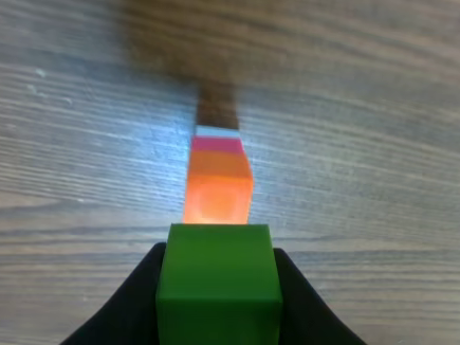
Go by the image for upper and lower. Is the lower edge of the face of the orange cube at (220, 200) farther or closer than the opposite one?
Farther
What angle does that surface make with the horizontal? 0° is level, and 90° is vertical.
8 deg
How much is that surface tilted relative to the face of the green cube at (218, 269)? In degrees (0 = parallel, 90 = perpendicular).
73 deg
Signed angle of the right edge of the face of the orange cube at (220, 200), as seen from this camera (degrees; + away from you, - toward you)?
0
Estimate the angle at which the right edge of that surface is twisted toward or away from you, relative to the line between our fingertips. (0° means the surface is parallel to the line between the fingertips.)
Away by 4 deg
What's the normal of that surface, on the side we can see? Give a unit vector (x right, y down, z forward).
x=0.03, y=0.30, z=-0.95
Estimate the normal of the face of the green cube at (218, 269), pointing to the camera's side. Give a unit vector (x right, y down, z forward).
x=0.08, y=-0.82, z=-0.56
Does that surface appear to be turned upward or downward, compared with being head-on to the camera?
Up
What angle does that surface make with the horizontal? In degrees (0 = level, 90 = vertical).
80 deg
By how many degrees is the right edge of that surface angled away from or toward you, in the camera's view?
Away by 5 deg
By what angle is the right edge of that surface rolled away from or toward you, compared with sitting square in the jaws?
Away by 6 deg
